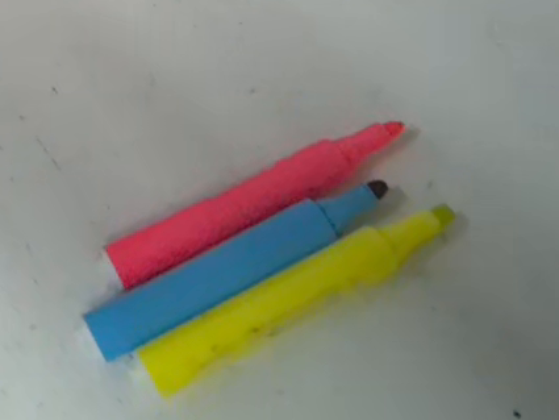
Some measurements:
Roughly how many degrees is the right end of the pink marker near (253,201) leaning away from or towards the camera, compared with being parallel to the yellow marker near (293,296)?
0 degrees
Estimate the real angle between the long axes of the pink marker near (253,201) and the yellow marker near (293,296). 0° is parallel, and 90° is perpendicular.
2 degrees
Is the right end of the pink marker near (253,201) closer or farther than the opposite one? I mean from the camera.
farther
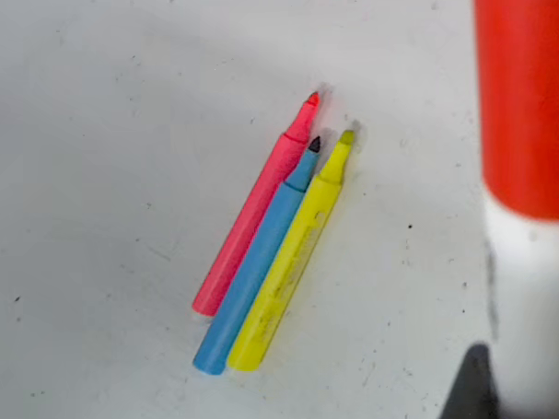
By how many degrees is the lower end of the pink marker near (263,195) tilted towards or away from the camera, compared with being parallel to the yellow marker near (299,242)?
0 degrees
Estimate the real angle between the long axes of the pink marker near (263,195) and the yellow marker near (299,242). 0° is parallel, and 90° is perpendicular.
3 degrees
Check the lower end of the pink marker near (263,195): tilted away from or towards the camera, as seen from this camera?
away
